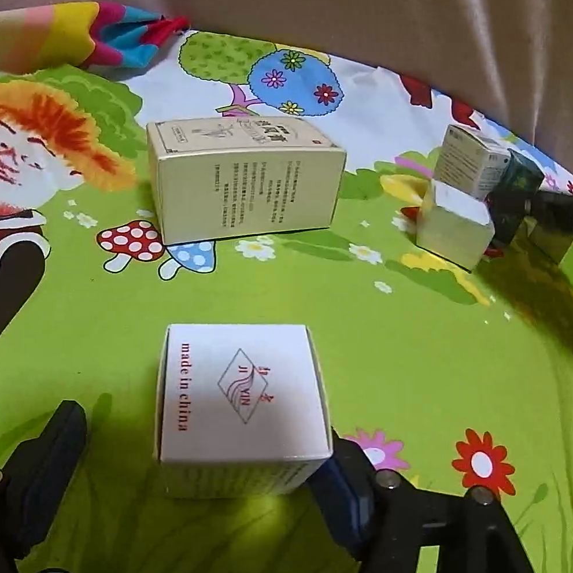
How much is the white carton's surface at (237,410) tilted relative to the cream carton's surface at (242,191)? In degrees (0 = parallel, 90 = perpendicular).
82 degrees
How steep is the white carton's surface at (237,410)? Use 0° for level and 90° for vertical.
6 degrees
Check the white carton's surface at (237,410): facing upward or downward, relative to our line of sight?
Up
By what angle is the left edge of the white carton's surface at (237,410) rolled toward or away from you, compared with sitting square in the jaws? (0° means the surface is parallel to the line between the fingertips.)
Away by 1 degree
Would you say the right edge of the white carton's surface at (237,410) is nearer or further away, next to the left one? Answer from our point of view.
Further away
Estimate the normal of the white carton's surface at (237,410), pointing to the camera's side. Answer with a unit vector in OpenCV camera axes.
(0.23, -0.61, -0.76)
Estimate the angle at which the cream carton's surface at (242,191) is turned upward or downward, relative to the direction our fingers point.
Down by 33 degrees
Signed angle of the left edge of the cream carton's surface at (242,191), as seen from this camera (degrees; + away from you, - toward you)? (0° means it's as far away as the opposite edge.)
-19
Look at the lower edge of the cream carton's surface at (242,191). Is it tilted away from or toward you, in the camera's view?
Away
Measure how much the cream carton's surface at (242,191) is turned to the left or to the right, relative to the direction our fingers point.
Right by 11 degrees
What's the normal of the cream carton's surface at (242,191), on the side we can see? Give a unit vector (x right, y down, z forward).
(0.35, 0.69, -0.64)
